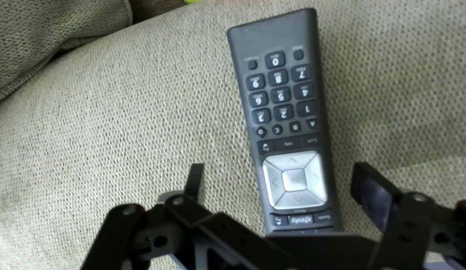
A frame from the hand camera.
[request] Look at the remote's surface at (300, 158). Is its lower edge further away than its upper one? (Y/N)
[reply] Y
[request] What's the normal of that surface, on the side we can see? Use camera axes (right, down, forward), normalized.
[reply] (-0.22, 0.16, -0.96)
